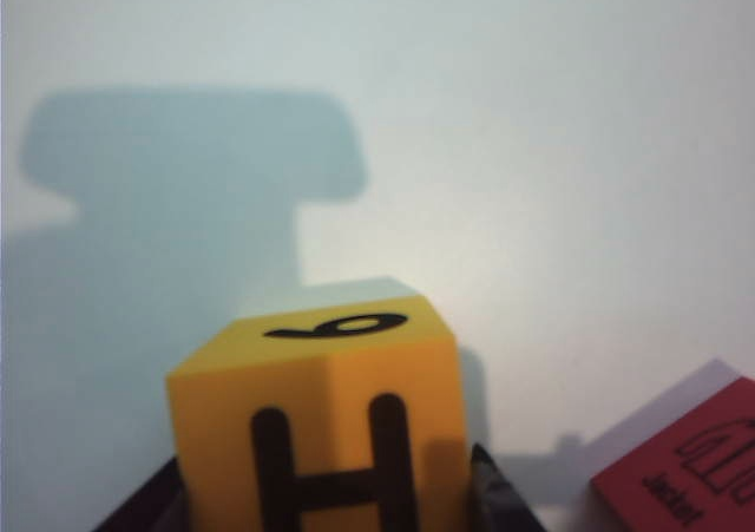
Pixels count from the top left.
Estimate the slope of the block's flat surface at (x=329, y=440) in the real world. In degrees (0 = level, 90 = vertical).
1 deg.

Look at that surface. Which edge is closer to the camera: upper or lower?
Upper.

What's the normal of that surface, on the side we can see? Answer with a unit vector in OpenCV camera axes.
(0.02, 0.09, -1.00)

